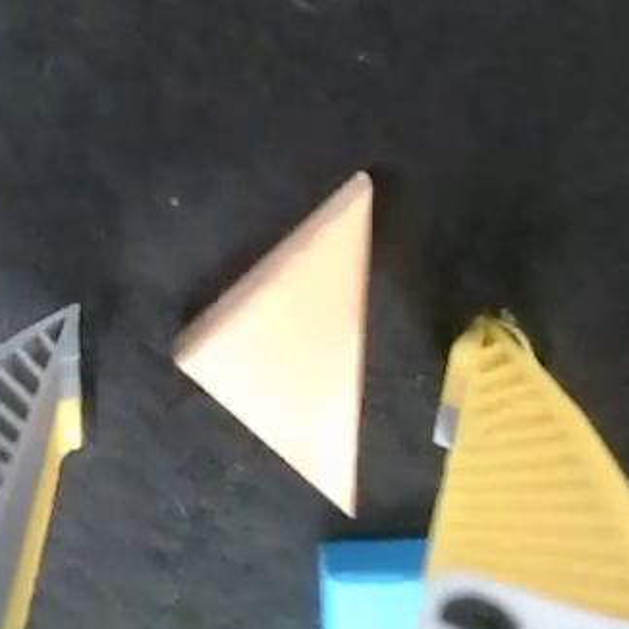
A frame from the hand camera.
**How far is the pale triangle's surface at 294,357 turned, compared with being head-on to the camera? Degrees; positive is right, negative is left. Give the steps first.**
Normal (right, down, forward): x=0.12, y=0.43, z=-0.89
Result: 6

